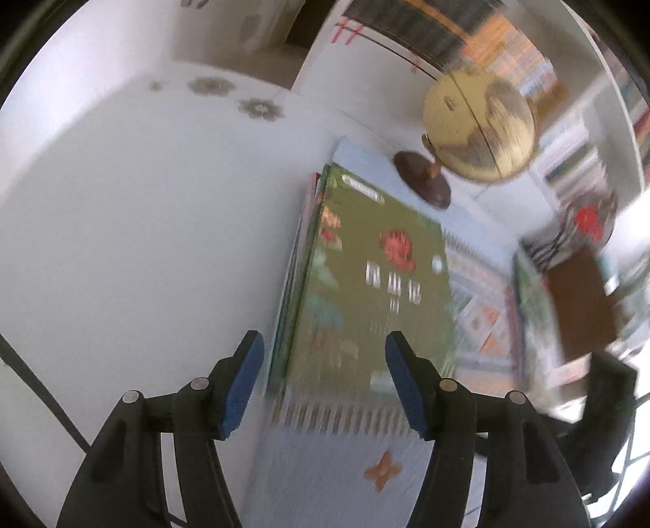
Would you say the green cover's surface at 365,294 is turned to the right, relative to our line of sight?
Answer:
Yep
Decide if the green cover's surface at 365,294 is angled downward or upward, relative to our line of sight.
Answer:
Up
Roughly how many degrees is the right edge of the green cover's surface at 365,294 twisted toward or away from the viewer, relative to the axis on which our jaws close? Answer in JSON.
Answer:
{"direction": "away", "degrees": 26}
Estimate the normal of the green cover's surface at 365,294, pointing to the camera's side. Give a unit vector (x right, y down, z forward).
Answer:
(0.45, -0.43, -0.78)
